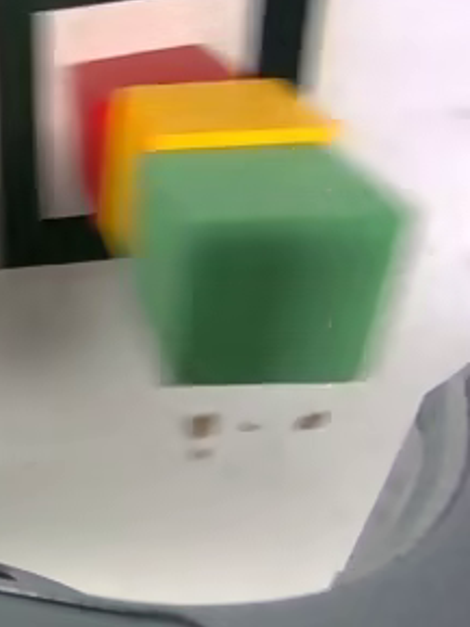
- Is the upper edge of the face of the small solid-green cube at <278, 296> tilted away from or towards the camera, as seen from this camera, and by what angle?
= towards by 30°
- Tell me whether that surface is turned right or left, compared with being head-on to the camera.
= right
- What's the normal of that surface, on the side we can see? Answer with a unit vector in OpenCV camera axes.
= x=0.27, y=0.50, z=-0.83
